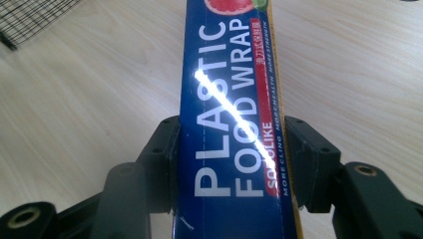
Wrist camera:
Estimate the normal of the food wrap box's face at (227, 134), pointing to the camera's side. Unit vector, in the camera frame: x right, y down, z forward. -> (-0.17, -0.39, -0.91)
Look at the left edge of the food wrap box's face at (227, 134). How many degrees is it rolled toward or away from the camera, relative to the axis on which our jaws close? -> away by 10°
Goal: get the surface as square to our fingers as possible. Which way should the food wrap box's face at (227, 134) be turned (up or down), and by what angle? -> turn it down by 41°
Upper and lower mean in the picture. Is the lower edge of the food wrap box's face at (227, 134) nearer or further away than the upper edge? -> nearer
